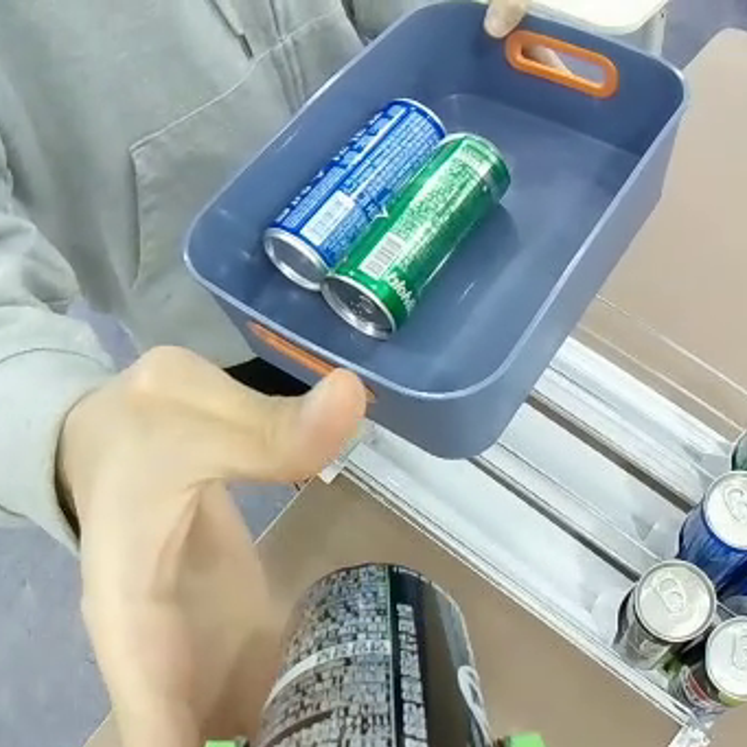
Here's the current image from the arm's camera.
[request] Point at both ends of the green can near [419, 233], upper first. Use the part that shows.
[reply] [494, 146] and [346, 321]
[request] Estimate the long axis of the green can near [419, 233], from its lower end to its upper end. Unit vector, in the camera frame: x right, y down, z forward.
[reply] [0.58, -0.76, 0.30]
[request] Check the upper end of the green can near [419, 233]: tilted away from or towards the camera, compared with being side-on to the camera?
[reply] away from the camera
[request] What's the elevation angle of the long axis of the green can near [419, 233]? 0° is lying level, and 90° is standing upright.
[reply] 1 degree
